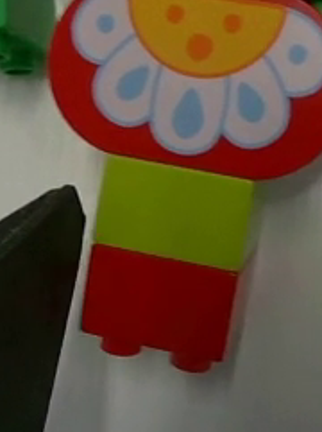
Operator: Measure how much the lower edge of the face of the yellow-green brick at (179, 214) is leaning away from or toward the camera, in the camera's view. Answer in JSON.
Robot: {"direction": "away", "degrees": 8}
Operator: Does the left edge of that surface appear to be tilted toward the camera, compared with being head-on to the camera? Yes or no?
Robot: No
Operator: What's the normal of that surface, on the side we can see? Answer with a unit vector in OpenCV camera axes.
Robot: [-0.27, 0.13, -0.95]
